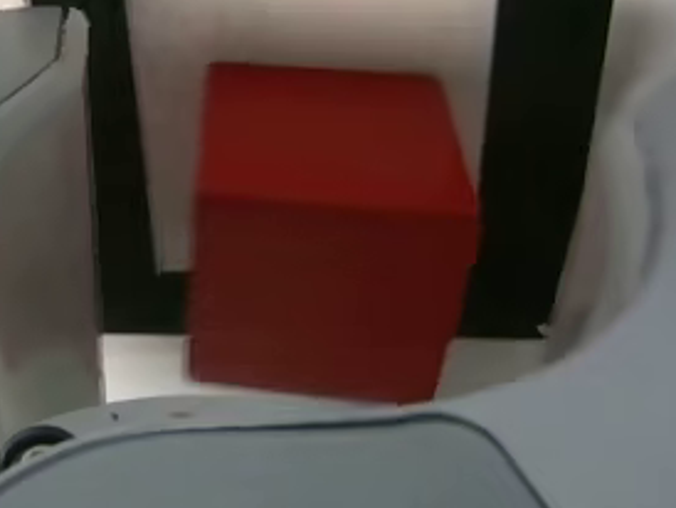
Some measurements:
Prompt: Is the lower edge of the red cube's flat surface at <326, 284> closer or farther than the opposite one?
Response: Farther

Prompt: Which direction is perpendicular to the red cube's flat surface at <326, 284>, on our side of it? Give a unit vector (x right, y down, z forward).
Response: (0.04, 0.62, -0.78)

